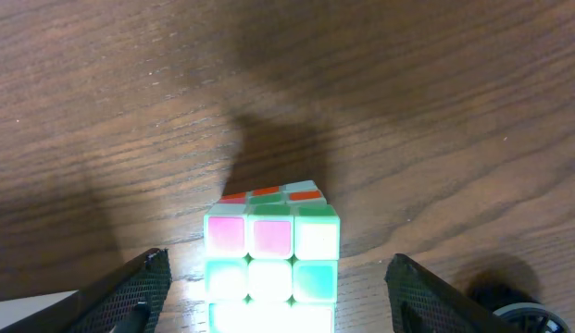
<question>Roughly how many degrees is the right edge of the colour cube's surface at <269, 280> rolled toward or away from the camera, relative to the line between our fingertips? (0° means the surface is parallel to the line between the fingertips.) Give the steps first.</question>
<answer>Normal (right, down, forward): x=-0.02, y=0.11, z=-0.99
Line between the fingertips: x=1.00, y=0.01, z=0.03
Result: 3 degrees toward</answer>
